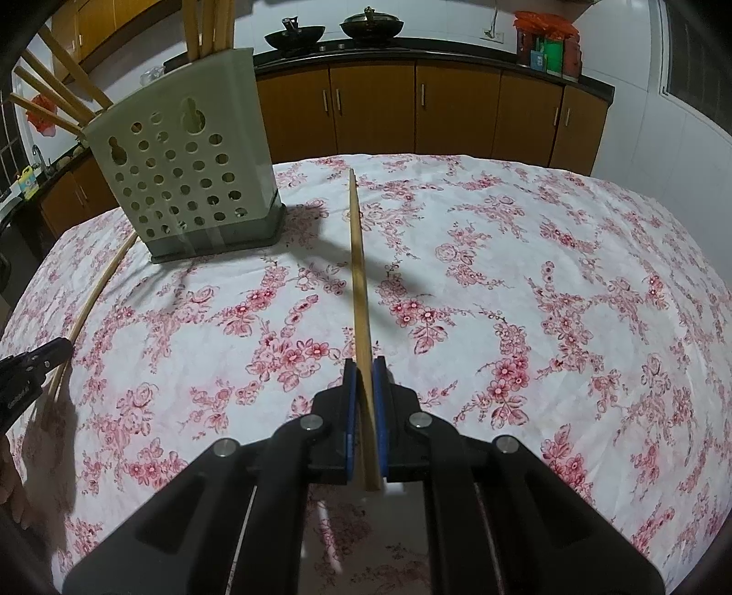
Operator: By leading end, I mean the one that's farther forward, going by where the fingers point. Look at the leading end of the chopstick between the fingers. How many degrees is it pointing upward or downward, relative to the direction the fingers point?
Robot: Upward by 35°
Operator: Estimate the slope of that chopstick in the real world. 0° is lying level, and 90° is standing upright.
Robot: 0°
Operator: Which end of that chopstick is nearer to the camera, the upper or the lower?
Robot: The lower end
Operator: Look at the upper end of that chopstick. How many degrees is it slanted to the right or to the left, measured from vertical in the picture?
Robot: To the left by 3°
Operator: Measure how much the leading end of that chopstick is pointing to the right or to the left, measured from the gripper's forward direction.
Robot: To the left by 4°
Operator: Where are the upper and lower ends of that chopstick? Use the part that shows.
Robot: x=352, y=169 and x=372, y=490
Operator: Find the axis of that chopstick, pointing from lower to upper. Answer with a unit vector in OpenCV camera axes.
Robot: [-0.06, -0.76, 0.65]
